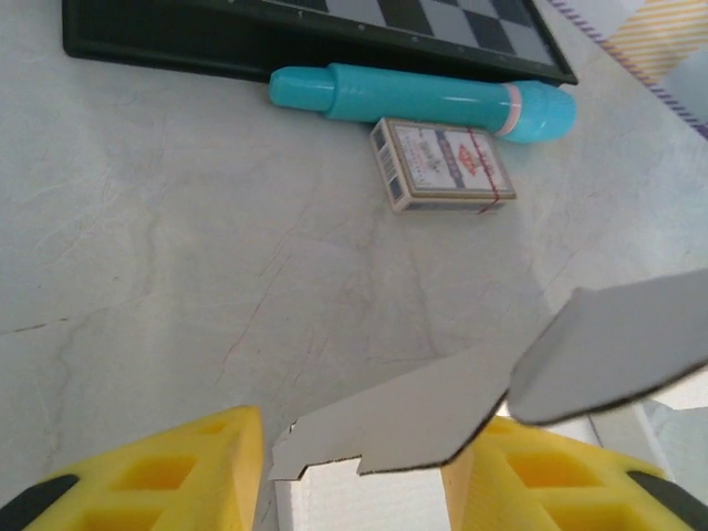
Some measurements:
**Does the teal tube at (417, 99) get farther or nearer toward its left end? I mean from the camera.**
Nearer

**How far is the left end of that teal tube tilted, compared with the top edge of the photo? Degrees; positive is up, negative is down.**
6

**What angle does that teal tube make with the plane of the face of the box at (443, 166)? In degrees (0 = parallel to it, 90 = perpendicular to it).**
3°

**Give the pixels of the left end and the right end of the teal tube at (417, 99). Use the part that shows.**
(270, 84) and (574, 117)

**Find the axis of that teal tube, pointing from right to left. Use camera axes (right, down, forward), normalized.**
x=-0.92, y=0.05, z=-0.39

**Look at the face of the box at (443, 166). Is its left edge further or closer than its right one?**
Closer

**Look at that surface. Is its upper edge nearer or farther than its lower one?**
Farther

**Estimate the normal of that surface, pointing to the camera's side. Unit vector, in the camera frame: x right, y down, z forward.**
x=0.39, y=-0.42, z=-0.82

